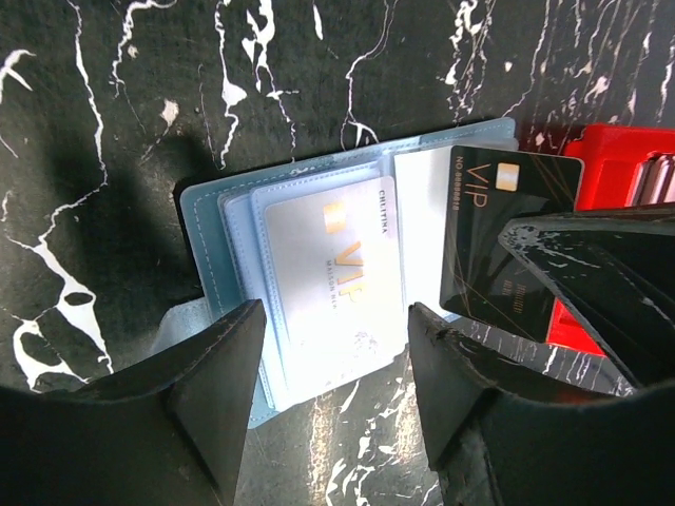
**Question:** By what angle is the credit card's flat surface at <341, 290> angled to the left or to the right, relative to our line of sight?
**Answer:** 29° to the right

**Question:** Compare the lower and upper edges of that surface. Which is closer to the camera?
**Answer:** The upper edge

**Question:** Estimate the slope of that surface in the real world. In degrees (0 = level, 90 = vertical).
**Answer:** 4°

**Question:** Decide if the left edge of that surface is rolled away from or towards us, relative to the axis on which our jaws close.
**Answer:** Towards us

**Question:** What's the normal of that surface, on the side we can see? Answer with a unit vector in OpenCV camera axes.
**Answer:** (0.45, 0.31, -0.84)

